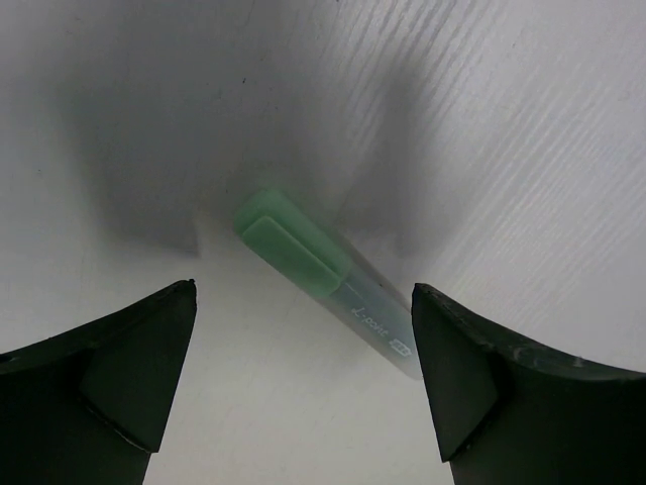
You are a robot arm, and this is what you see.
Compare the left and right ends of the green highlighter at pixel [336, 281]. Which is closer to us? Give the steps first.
Ends: right [431, 365]; left [246, 202]
Axis, left to right (right, down, forward): [0.65, 0.61, 0.45]
Result: The left end.
